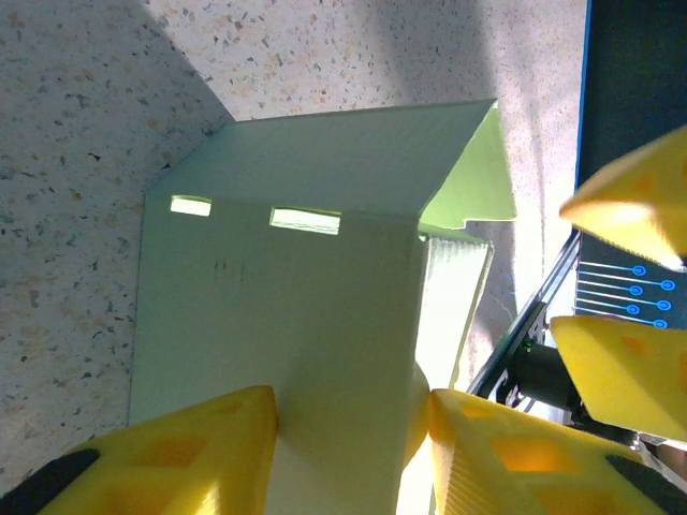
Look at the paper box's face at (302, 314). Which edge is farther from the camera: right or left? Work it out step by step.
Normal (right, down, forward): [-0.61, 0.04, -0.79]
Result: Left
